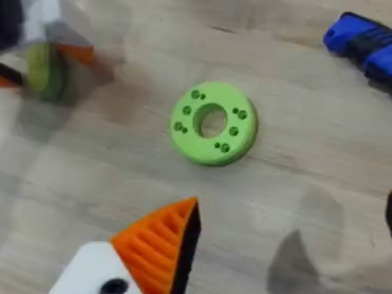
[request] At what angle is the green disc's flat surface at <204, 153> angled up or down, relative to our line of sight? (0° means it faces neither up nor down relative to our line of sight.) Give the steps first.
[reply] Normal (right, down, forward): [-0.36, -0.29, -0.89]
Result: 17 deg up
